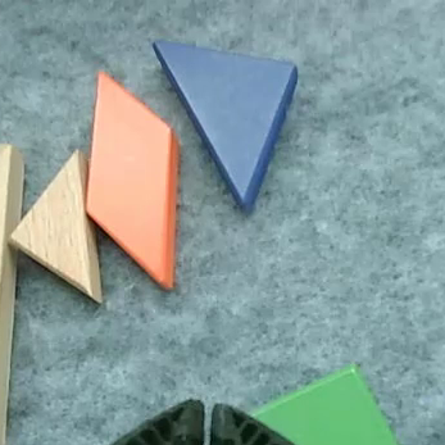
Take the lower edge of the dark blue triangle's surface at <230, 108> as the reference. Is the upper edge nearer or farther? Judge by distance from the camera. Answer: Farther.
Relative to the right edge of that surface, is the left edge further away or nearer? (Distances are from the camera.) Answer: Further away.
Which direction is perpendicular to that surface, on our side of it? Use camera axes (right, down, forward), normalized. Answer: [-0.17, -0.43, -0.89]
